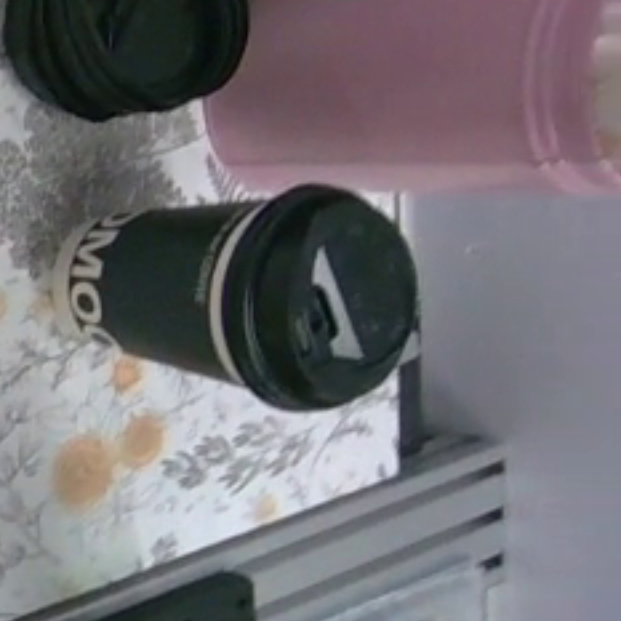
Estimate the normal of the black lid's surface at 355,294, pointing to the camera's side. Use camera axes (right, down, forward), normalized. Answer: (0.81, 0.03, -0.59)
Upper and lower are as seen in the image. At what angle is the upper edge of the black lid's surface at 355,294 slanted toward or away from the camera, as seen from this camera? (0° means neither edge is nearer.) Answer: Toward by 2°.
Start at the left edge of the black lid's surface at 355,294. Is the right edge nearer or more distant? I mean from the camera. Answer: More distant.
